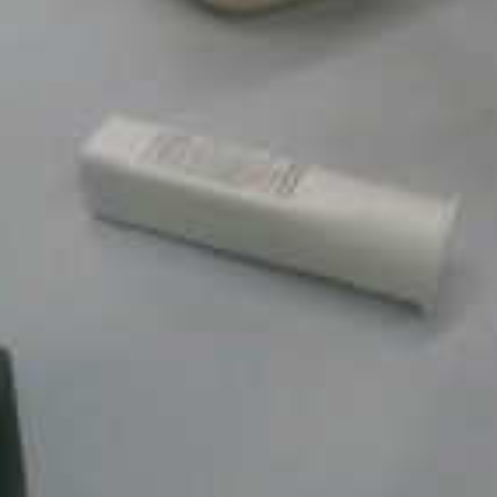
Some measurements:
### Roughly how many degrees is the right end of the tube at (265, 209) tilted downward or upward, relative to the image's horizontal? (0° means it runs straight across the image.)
Down by 16°

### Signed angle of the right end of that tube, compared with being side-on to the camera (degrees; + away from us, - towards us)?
-18

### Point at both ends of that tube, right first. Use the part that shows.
(447, 262) and (78, 155)

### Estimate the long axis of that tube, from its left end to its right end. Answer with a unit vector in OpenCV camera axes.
[0.92, 0.28, -0.29]

